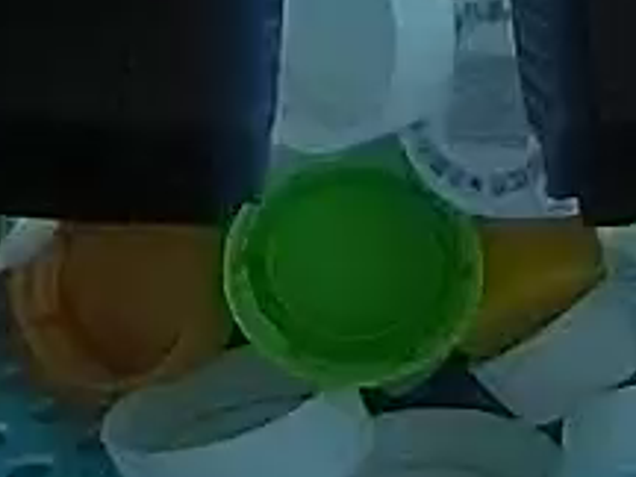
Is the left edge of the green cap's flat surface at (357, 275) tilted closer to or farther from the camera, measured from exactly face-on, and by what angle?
3 degrees farther
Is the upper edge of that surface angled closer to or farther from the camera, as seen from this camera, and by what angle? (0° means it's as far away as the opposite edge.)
9 degrees closer
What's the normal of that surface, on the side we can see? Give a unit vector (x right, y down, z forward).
[-0.07, 0.13, -0.99]
